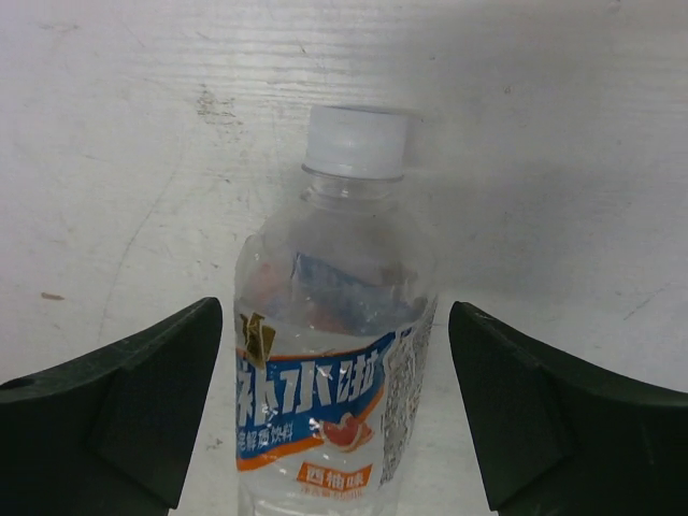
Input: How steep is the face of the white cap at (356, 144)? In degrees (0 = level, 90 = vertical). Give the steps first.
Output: Normal (right, down, forward): x=-0.12, y=0.38, z=-0.92
Up: x=-0.12, y=0.38, z=-0.92
Result: 0 degrees
